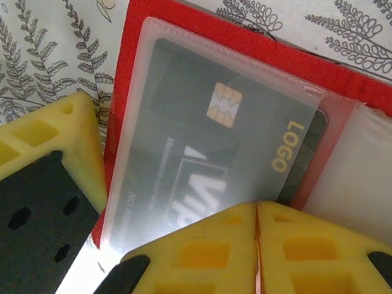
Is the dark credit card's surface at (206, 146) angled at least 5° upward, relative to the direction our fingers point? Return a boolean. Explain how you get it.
Normal (right, down, forward): (-0.58, 0.31, -0.75)
Fingers: (0.14, -0.56, 0.81)
Result: true
